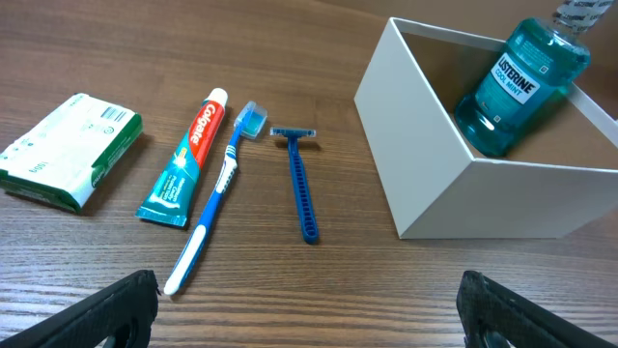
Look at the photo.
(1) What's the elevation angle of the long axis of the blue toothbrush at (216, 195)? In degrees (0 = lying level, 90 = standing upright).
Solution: 0°
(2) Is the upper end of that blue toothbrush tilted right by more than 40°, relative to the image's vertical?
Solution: no
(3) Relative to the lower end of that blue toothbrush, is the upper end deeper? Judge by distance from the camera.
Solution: yes
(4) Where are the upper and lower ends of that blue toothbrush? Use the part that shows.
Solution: (255, 103) and (173, 296)
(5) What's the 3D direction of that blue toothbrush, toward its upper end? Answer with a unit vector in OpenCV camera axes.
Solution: [0.14, -0.74, 0.66]
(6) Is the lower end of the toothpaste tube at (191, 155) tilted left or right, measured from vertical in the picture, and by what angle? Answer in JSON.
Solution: {"direction": "left", "degrees": 26}
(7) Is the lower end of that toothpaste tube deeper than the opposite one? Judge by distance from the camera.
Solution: no
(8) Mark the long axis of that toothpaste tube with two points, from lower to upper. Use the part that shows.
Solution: (157, 223) and (223, 89)
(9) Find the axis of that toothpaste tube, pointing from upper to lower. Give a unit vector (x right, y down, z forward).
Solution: [-0.16, 0.80, -0.58]
